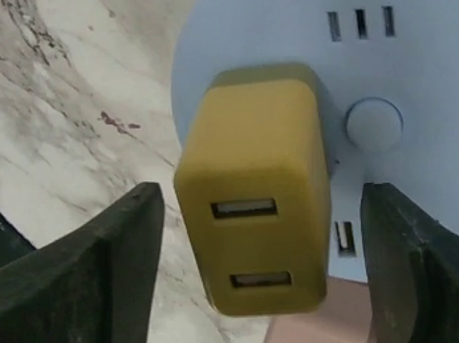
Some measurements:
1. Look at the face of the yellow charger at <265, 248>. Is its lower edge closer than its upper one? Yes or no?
No
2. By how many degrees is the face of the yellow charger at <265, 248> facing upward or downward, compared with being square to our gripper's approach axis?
23 degrees upward
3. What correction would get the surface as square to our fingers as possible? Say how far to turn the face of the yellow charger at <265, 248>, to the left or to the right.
Turn it 4 degrees to the right
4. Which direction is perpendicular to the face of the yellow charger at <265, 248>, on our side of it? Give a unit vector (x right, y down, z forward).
(-0.15, 0.53, -0.83)
